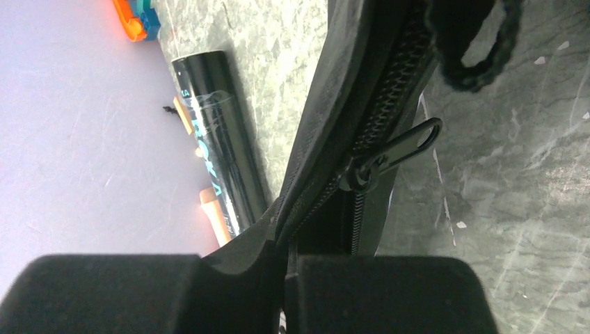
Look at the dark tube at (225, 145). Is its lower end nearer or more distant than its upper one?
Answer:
more distant
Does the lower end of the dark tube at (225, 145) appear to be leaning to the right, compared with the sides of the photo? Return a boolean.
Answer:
true
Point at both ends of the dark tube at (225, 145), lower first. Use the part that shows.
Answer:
(251, 231) and (198, 53)
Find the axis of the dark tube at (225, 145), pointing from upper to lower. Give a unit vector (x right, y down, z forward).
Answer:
[0.21, 0.93, 0.32]
